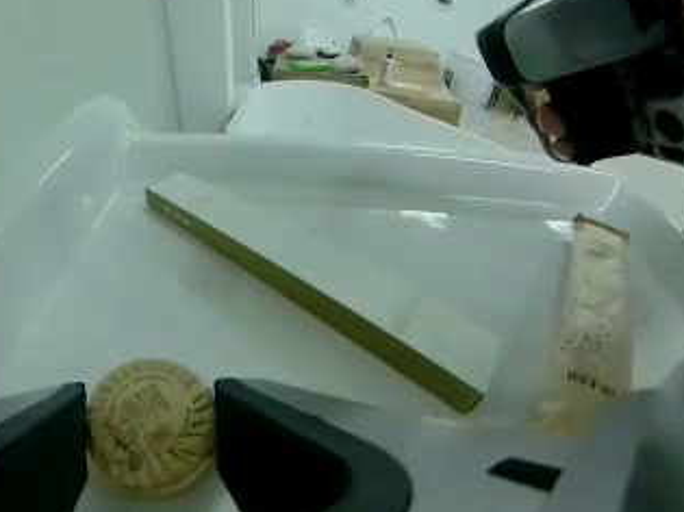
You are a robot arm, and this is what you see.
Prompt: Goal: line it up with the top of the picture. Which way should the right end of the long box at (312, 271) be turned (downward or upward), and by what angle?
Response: Turn it upward by 32°.

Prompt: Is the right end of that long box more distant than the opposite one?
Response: No.

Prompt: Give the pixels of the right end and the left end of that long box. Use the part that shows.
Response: (489, 386) and (151, 177)

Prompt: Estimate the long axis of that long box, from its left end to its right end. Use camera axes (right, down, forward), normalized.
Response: [0.84, 0.47, -0.26]

